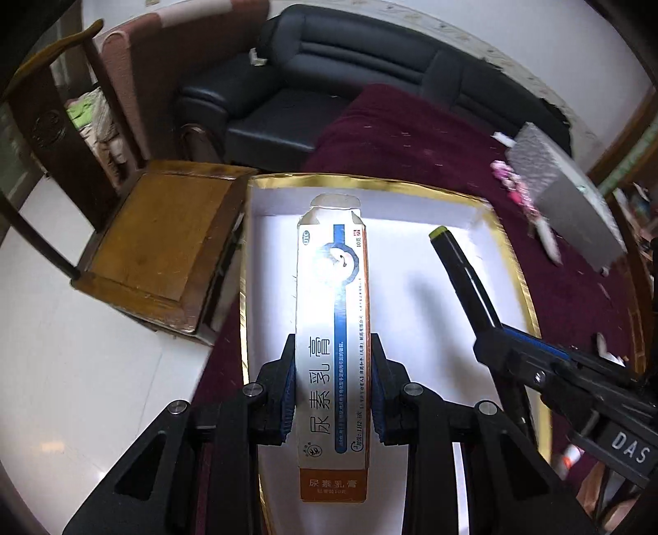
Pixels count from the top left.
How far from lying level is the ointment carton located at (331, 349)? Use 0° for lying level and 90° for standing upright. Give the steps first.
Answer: Ends: upper (329, 193); lower (333, 503)
Axis, lower to upper (right, down, forward): [-0.01, -0.96, 0.28]
Up: [0.20, -0.45, -0.87]
Result: 11 degrees
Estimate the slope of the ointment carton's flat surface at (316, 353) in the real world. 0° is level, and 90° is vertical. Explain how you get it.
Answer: Normal (right, down, forward): [-0.01, -0.28, -0.96]
Up: [0.20, -0.45, -0.87]
Result: 17 degrees
